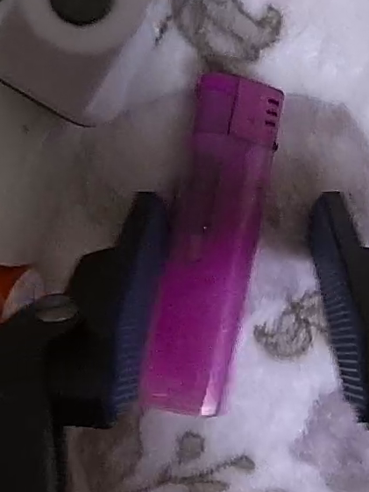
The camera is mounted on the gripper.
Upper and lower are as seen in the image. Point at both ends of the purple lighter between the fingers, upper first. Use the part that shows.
(244, 77) and (177, 412)
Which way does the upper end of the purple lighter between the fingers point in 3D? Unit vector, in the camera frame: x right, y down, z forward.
x=0.20, y=-0.98, z=-0.08
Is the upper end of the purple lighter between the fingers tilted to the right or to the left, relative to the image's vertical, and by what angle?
to the right by 11°
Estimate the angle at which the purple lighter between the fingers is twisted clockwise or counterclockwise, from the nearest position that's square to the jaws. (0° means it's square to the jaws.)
clockwise by 13°
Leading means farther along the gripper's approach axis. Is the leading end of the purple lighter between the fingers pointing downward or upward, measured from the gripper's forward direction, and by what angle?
upward by 60°
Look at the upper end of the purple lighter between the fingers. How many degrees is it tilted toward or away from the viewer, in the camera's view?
toward the viewer by 4°
